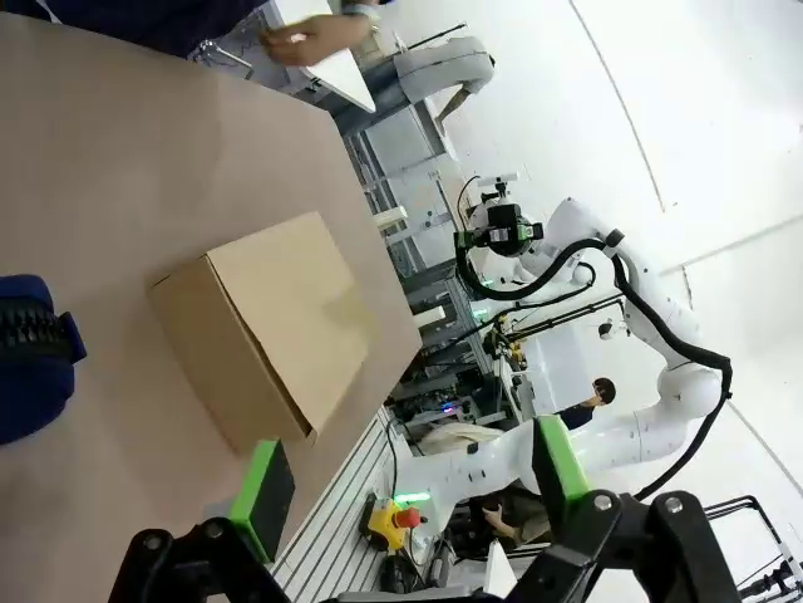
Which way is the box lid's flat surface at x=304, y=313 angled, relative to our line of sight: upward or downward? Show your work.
Normal (right, down, forward): x=0.89, y=-0.33, z=-0.30
Result: Up.

